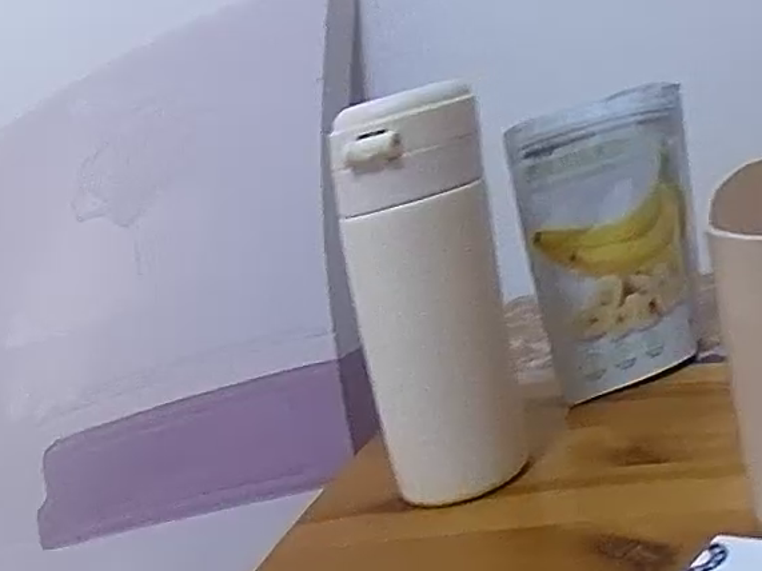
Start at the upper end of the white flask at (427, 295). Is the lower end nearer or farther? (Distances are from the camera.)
Farther
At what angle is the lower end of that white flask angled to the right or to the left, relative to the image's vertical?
10° right
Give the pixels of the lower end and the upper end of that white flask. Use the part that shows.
(470, 500) and (400, 90)
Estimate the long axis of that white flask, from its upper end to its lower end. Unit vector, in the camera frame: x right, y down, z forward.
[0.24, 0.95, 0.21]
